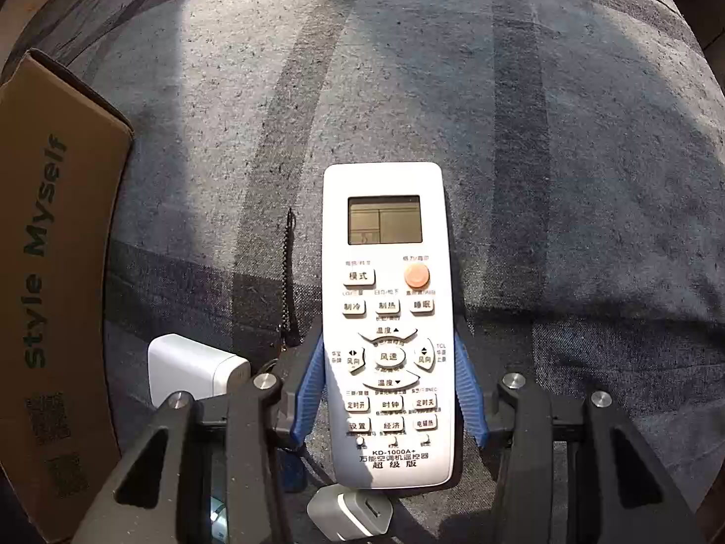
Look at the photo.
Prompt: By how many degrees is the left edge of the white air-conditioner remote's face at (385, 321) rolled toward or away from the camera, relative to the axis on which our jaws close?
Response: Away by 1 degree

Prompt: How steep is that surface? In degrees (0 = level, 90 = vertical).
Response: 5 degrees

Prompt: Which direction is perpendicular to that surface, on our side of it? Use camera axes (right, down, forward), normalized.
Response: (-0.11, -0.13, -0.99)

